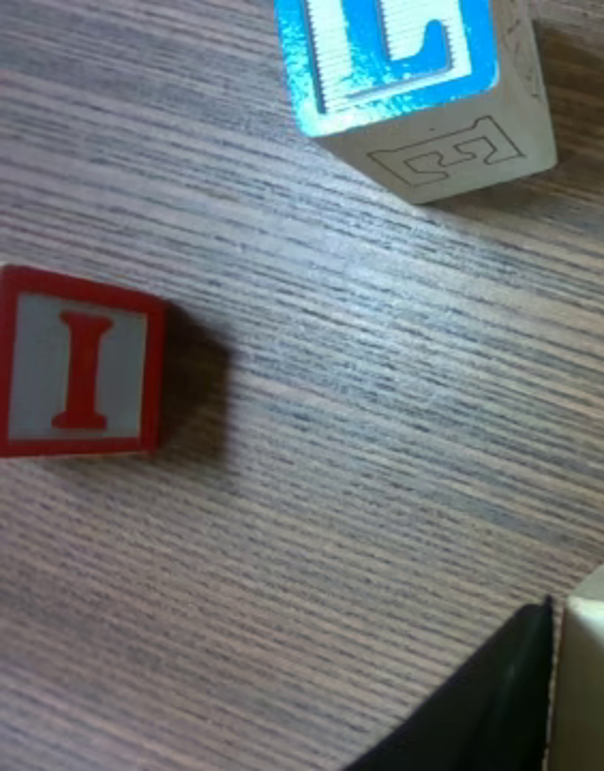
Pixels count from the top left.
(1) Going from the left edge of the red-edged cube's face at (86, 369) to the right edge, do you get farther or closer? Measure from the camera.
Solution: farther
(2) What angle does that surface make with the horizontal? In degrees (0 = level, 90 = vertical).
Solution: 84 deg
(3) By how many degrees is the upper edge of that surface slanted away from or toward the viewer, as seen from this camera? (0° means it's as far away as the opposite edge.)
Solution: away by 3 deg
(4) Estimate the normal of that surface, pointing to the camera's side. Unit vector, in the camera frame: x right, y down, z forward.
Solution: x=0.78, y=-0.03, z=-0.63
